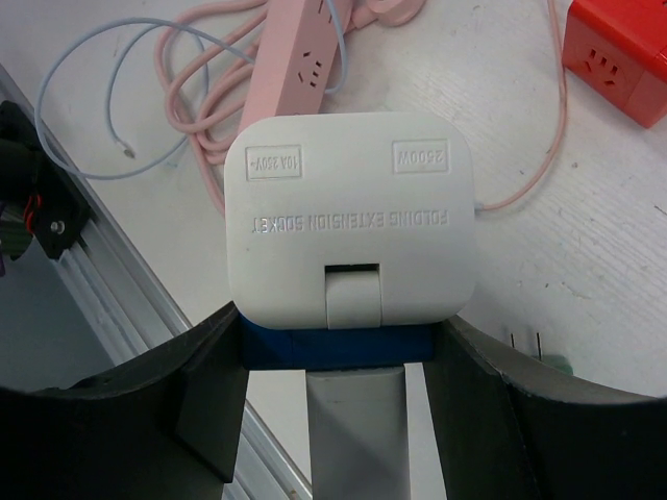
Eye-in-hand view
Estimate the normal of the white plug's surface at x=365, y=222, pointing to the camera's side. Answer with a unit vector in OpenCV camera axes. x=-0.01, y=0.01, z=-1.00
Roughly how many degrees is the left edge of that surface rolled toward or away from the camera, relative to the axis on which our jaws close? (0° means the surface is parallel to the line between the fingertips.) toward by 1 degree
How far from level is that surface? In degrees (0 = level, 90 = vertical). 26 degrees
